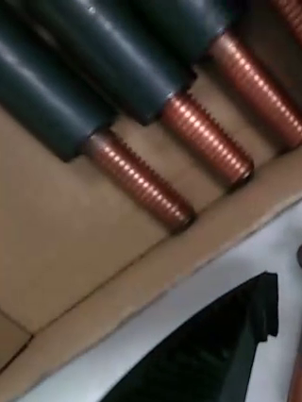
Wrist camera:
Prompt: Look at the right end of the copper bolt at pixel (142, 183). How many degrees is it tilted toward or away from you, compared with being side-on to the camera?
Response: 5° away from me.

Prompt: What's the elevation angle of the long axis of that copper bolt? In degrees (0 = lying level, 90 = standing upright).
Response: 5°.

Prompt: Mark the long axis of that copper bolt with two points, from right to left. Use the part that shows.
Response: (189, 225) and (90, 136)

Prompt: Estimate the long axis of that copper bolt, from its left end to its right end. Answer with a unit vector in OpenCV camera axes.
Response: [0.73, 0.68, 0.12]

